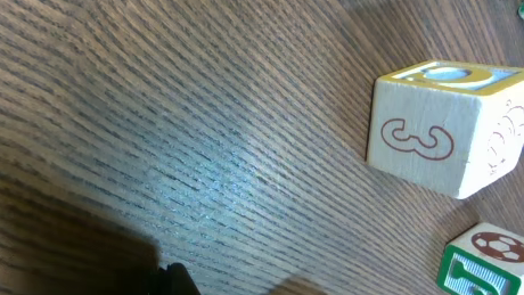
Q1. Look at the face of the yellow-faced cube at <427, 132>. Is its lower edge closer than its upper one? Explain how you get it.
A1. Normal (right, down, forward): x=-0.75, y=0.28, z=-0.60
Result: no

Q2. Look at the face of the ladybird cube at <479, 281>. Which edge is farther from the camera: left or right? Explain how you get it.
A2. Normal (right, down, forward): x=-0.74, y=0.30, z=-0.60
Result: left

